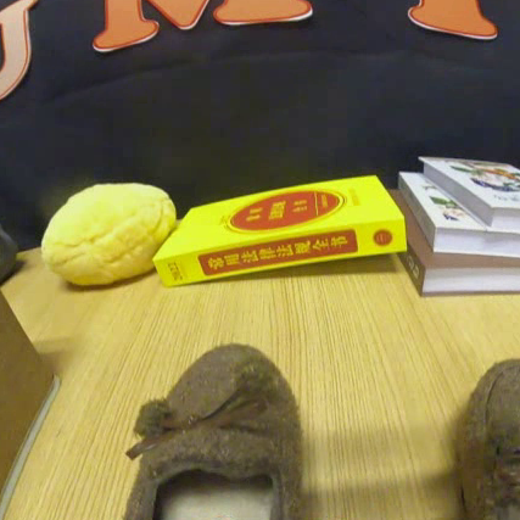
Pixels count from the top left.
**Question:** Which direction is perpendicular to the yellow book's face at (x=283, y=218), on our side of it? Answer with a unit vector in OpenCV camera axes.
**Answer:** (-0.25, -0.84, -0.47)

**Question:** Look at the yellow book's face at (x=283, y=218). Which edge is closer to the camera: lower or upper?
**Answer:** lower

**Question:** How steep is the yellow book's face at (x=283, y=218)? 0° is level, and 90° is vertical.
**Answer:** 10°

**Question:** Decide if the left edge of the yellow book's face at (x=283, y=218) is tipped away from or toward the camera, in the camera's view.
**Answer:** away

